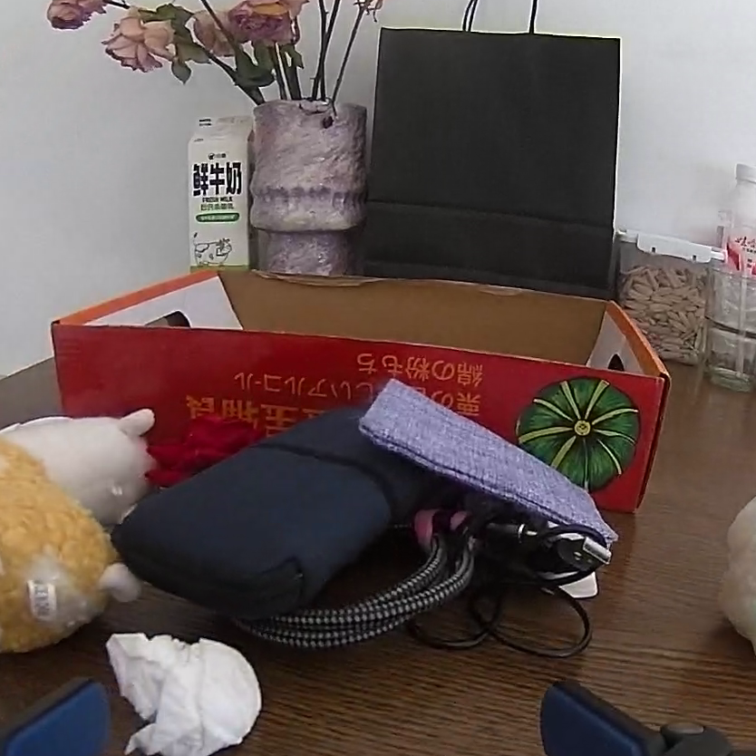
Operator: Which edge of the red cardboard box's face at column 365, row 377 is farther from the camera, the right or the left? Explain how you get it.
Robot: Normal (right, down, forward): [-0.21, 0.31, -0.93]
Result: Left.
